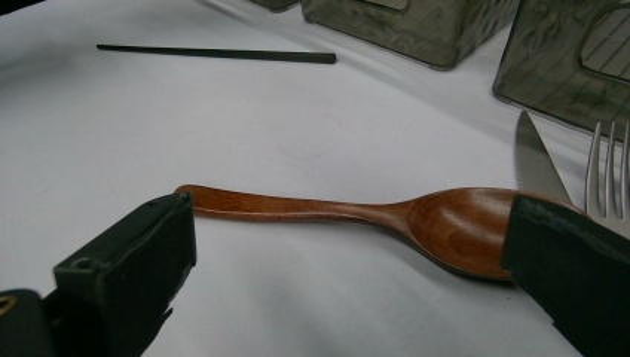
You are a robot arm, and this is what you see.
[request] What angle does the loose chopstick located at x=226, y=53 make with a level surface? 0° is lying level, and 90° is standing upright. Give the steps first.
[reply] Ends: right x=336, y=59; left x=97, y=47
Axis, left to right (right, down, forward): [0.93, 0.17, -0.31]
Up: [-0.14, -0.63, -0.76]
Result: 0 deg
